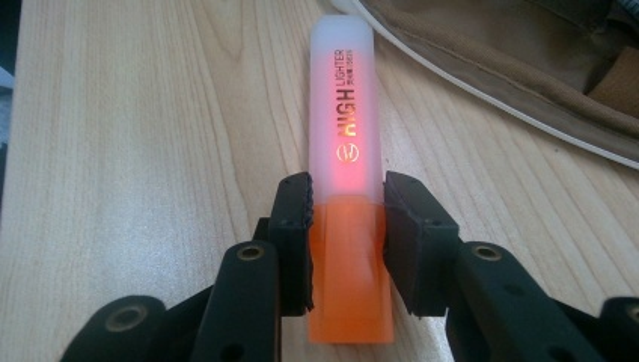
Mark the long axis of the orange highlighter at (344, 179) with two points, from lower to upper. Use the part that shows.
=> (350, 343) and (338, 14)
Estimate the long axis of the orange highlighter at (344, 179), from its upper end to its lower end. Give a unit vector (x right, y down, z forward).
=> x=0.00, y=0.92, z=-0.40
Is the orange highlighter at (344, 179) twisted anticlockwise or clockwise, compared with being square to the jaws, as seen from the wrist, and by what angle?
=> 0°
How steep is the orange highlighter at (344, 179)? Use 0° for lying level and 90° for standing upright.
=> 2°
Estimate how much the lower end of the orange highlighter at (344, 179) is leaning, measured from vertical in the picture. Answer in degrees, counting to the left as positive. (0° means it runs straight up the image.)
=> -2
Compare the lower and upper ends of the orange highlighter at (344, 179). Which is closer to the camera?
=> lower
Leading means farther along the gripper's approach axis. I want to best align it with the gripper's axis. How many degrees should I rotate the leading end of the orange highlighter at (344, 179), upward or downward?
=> turn it down by 49°
